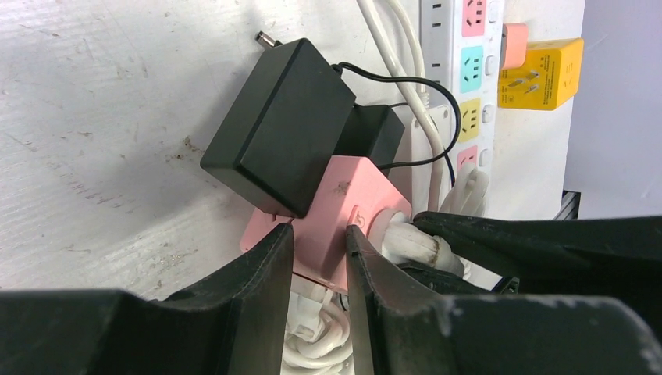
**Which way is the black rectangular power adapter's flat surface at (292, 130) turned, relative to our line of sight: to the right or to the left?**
right

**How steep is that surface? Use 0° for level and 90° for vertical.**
13 degrees

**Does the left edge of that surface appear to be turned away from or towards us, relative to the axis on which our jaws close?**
towards

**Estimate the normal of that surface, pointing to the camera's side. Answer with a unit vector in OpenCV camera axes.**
[0.70, 0.01, -0.71]

